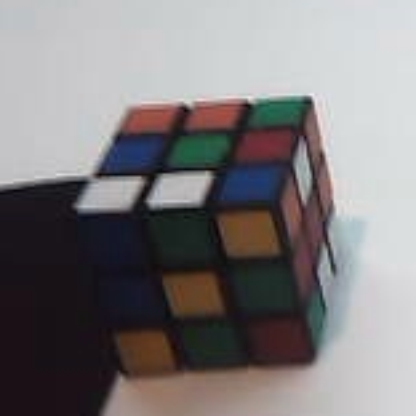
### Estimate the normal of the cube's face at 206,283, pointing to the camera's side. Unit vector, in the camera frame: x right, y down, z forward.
x=-0.22, y=0.58, z=-0.79

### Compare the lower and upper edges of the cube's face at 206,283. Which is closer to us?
Upper.

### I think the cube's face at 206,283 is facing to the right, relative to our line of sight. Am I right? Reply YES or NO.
NO

